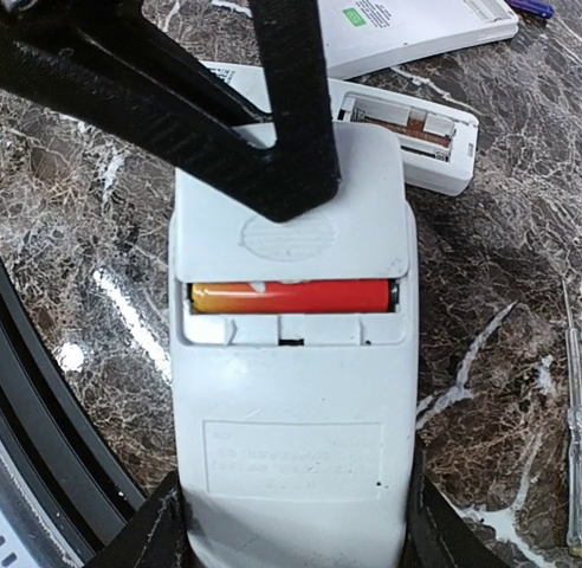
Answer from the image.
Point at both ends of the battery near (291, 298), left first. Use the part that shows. (191, 300) and (392, 296)
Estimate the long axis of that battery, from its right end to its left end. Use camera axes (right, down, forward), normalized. x=-1.00, y=0.02, z=0.06
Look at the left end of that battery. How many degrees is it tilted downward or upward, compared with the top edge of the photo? 1 deg down
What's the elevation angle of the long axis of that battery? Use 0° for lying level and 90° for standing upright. 1 deg
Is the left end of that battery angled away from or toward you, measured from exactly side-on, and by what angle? 3 deg away
